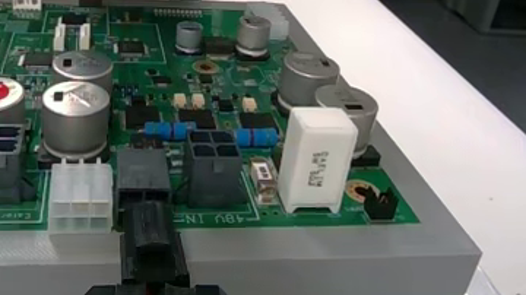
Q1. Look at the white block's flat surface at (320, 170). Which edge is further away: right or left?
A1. Right

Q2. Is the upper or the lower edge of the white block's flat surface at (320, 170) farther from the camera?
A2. Lower

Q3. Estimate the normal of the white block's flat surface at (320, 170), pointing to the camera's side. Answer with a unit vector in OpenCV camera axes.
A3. [0.20, 0.52, -0.83]

